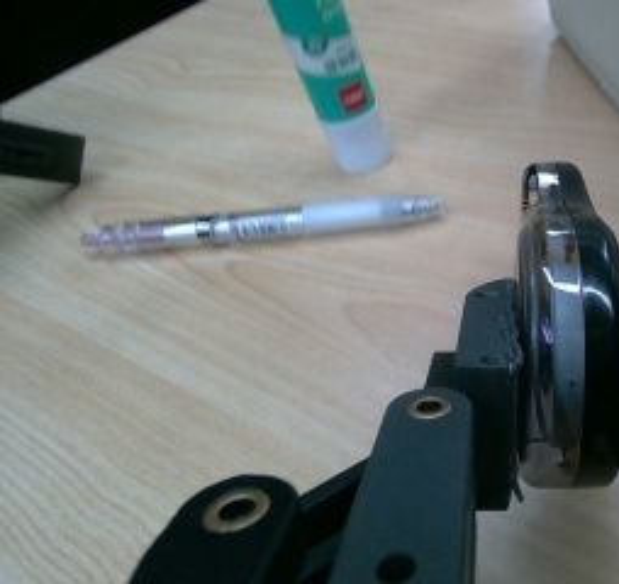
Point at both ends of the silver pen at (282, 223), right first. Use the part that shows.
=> (442, 206) and (81, 243)
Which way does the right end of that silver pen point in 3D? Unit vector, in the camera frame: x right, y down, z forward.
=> (0.89, -0.08, -0.45)
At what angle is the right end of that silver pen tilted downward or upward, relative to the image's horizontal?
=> 6 degrees upward
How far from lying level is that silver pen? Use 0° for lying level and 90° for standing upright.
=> 0 degrees
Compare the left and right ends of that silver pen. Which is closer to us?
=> the right end
